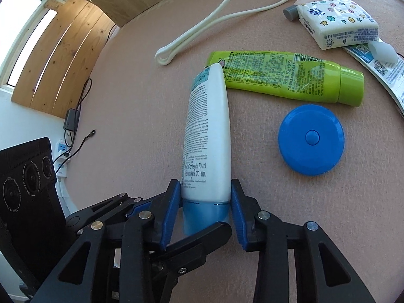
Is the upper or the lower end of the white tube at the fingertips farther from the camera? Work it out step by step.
Ends: lower (204, 236); upper (210, 62)
Axis, upper to lower (right, down, forward): x=-0.04, y=0.98, z=-0.20
Result: The upper end
